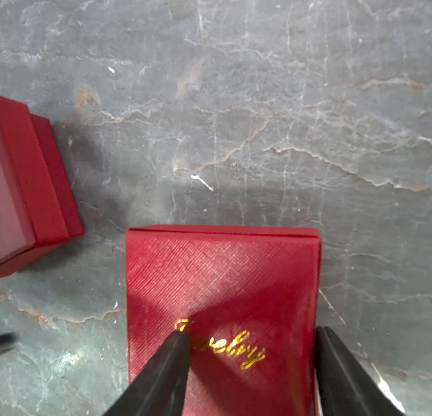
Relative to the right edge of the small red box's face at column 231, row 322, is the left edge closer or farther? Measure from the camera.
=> Farther
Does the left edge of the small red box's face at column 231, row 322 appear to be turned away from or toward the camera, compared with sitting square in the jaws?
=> Away
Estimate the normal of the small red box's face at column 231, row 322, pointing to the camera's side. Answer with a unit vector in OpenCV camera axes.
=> x=-0.34, y=0.04, z=-0.94
